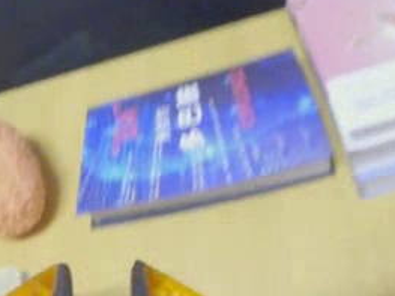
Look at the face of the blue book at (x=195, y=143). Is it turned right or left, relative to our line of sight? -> Left
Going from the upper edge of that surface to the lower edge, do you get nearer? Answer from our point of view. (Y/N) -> Y
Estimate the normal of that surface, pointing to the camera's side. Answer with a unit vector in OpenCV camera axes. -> x=-0.32, y=-0.58, z=-0.75
